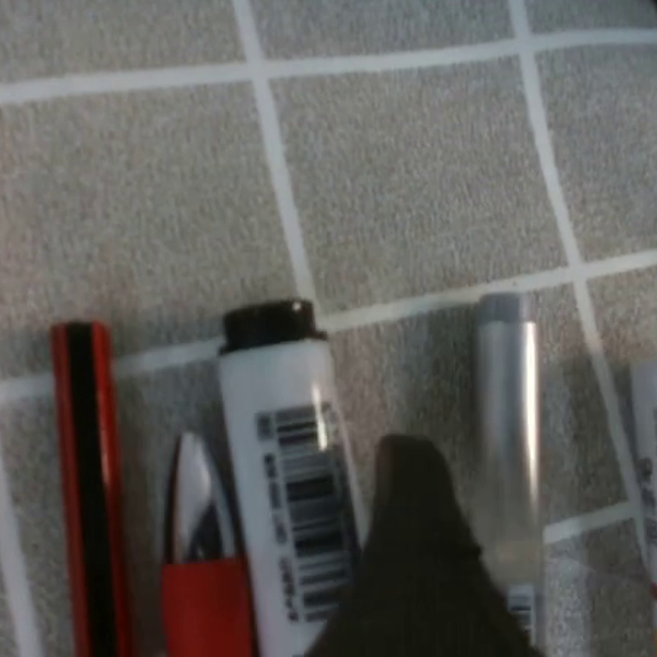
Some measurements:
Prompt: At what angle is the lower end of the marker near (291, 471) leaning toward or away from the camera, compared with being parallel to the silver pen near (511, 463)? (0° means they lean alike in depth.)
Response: 1° away

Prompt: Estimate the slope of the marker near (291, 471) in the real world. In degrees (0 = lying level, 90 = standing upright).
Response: 0°

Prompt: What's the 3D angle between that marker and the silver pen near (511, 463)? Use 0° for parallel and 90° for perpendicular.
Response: 7°

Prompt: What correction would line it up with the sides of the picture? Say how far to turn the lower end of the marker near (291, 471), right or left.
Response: turn it 6° left

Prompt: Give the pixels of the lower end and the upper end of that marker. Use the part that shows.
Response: (310, 655) and (273, 301)

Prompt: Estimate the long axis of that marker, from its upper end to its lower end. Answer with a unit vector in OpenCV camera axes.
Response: x=0.11, y=0.99, z=-0.11

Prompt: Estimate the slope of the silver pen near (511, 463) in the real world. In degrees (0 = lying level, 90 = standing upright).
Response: 1°

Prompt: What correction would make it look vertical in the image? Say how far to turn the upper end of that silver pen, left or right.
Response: turn it 2° right

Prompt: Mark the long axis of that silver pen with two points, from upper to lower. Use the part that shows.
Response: (506, 293) and (517, 644)

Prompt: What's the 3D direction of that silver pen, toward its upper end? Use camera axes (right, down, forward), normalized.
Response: x=0.00, y=-0.99, z=0.14

